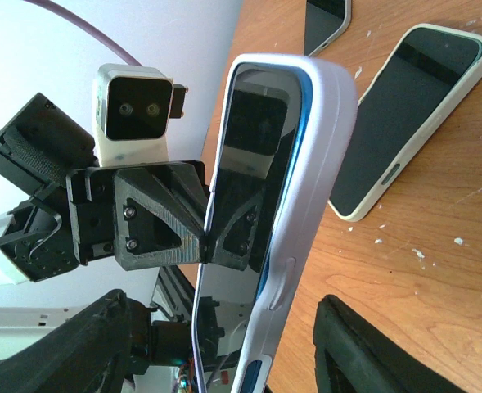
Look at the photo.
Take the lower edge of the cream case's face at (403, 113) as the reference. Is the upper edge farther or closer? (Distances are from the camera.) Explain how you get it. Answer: Normal (right, down, forward): x=-0.87, y=-0.23, z=-0.43
Result: farther
